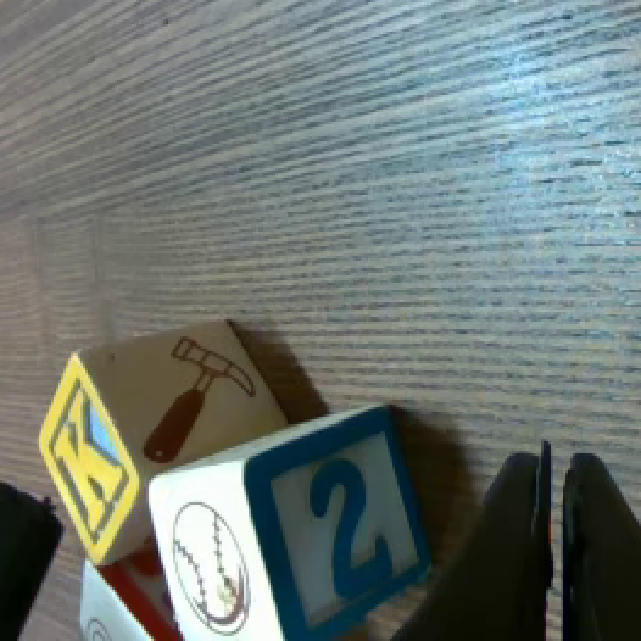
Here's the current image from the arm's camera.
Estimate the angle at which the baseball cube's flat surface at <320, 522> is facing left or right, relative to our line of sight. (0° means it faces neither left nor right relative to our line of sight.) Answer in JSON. {"direction": "right", "degrees": 34}
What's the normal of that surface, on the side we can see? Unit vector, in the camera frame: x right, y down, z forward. x=0.56, y=-0.17, z=-0.81
